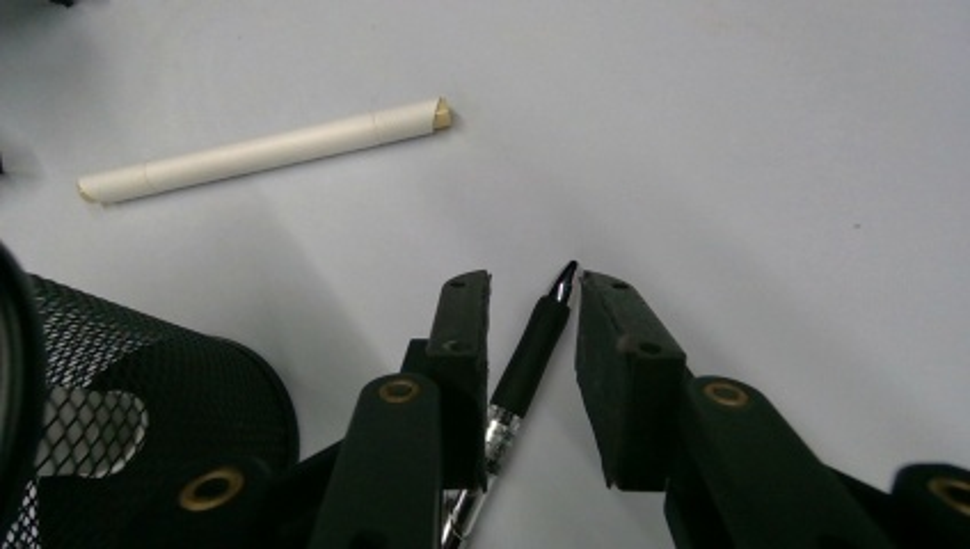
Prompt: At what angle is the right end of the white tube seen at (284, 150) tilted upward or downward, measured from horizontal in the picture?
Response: 12° up.

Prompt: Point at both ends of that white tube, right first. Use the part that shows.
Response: (450, 114) and (80, 194)

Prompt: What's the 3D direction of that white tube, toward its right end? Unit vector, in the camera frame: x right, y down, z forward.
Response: x=0.98, y=-0.21, z=-0.01

